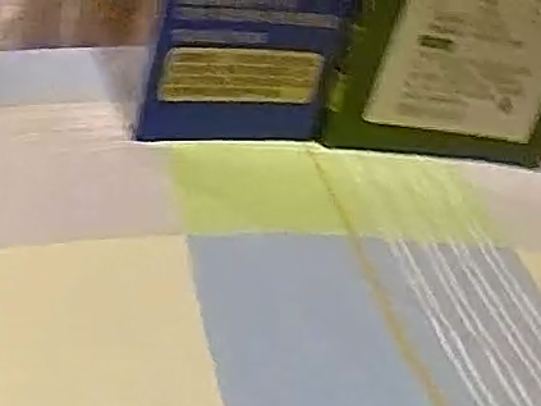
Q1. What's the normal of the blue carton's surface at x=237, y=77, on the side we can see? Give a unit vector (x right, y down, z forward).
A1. (0.28, 0.42, -0.86)

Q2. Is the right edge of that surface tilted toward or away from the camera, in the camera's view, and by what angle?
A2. away by 15 degrees

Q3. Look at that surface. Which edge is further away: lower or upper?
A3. lower

